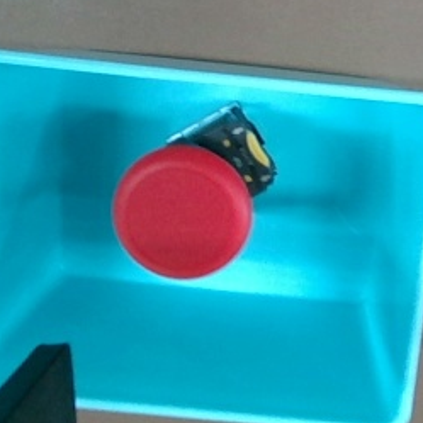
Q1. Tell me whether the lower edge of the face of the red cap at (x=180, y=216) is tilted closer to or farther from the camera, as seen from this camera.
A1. Farther

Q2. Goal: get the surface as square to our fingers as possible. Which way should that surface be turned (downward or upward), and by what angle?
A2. Turn it 6 deg up

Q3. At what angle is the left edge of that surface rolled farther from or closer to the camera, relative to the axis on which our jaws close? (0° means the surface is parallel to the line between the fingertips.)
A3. 2 deg farther

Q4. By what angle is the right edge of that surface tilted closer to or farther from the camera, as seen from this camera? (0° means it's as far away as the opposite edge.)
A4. 13 deg closer

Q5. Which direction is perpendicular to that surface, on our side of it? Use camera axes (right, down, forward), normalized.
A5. x=-0.18, y=0.34, z=-0.92

